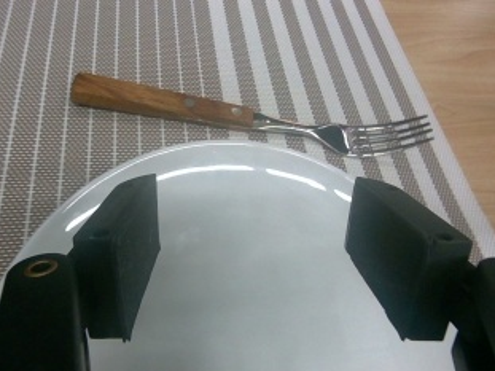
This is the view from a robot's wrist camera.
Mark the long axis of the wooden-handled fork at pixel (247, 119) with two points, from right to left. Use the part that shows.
(427, 155) and (70, 85)
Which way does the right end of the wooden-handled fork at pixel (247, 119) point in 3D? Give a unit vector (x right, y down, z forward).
[0.95, 0.14, 0.29]
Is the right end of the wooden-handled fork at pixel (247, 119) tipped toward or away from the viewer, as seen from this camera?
away from the viewer
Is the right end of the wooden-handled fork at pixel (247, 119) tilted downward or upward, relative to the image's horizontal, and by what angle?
11° downward
